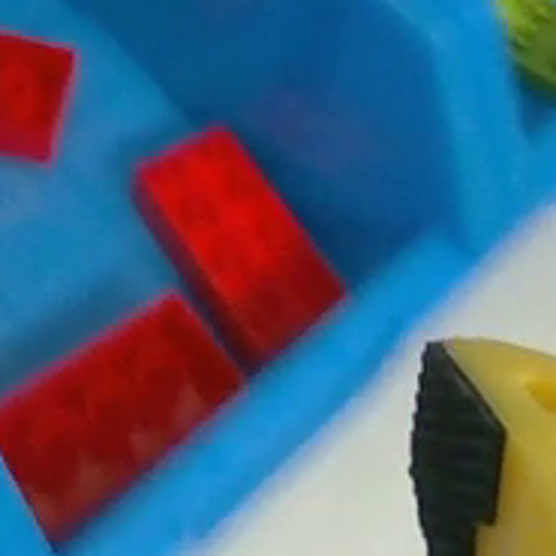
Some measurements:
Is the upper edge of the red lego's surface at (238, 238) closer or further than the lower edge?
further
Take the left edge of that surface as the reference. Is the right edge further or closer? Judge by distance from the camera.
further
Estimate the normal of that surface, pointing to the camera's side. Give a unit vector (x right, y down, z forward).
[0.18, -0.38, -0.91]
